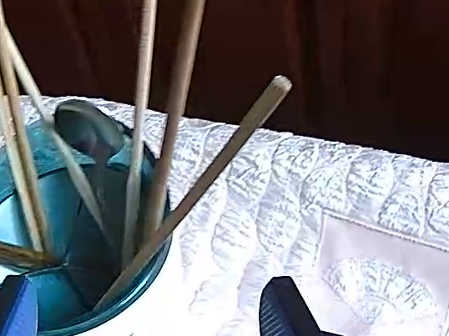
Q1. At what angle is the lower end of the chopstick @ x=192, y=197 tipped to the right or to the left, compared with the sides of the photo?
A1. To the left by 39°.

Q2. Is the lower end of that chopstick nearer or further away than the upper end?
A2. Further away.

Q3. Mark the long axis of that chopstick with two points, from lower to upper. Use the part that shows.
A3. x=95, y=313 and x=286, y=78

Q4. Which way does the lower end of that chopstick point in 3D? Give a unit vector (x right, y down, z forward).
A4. [-0.50, 0.61, 0.61]

